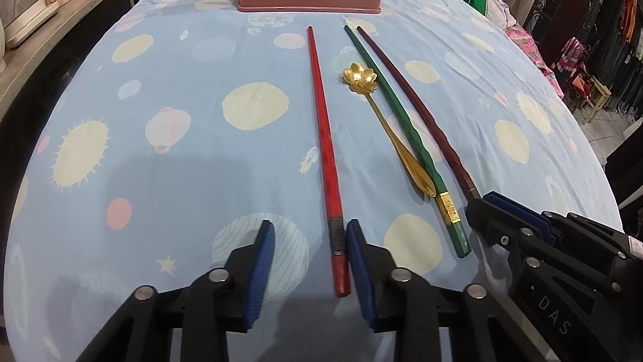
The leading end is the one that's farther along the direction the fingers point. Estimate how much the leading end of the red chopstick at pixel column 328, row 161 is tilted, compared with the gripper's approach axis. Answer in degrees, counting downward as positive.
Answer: -41
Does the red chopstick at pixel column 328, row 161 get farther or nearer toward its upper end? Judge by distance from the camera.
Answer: Farther.
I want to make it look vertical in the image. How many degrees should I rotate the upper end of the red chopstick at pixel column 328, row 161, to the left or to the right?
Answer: Turn it 7° right.
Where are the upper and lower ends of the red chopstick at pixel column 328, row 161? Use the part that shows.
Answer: column 309, row 26 and column 343, row 297
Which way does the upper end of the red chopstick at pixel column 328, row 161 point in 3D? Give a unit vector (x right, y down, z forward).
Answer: x=-0.09, y=-0.87, z=0.48
